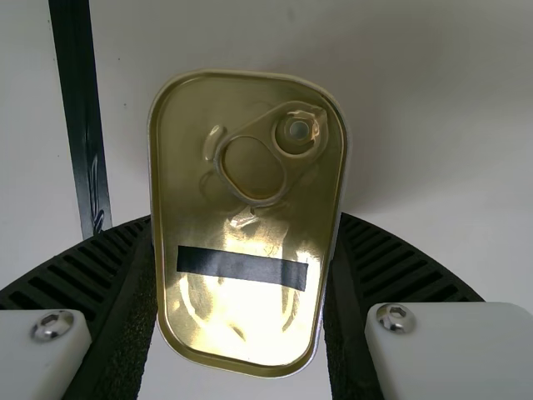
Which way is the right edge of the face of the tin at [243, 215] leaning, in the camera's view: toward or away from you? Toward.
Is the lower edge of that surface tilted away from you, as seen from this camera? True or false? True.
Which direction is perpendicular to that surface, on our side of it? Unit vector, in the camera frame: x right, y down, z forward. (-0.16, 0.33, -0.93)
